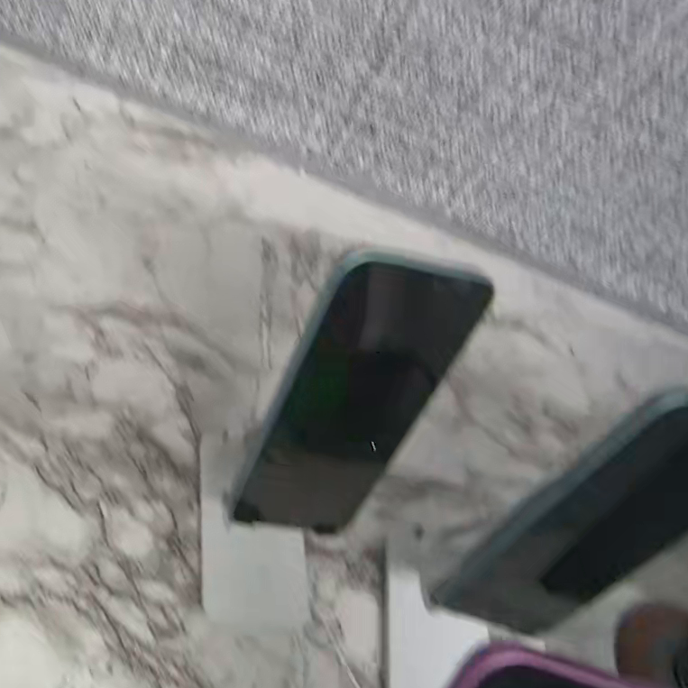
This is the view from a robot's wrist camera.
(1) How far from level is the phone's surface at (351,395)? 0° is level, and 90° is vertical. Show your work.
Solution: Normal (right, down, forward): (0.36, 0.53, -0.77)
Up: (0.52, -0.49, -0.70)
Result: 62 degrees
